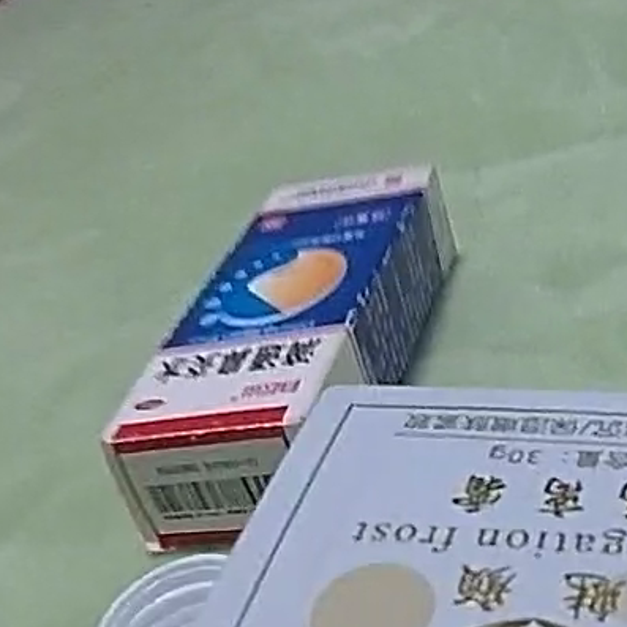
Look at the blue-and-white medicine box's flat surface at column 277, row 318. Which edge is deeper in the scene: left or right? Left.
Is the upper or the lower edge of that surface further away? Upper.
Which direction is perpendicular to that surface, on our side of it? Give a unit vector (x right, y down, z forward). [-0.31, -0.83, -0.46]
